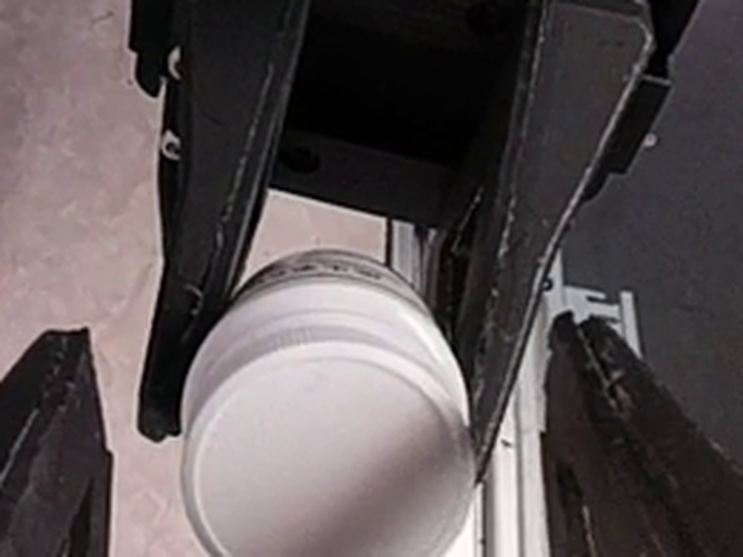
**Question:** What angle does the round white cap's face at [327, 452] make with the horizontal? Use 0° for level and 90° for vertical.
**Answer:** 43°

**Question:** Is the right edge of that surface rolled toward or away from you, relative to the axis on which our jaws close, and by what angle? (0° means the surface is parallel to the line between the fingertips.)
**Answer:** Away from me by 5°

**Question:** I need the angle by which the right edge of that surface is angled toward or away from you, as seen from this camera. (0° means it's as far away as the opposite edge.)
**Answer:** Away from me by 6°

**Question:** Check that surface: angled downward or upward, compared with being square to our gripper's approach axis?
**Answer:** Upward

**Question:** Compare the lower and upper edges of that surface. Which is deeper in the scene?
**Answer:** The lower edge

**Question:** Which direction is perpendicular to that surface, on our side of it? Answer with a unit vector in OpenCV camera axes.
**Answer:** (0.13, 0.22, -0.97)

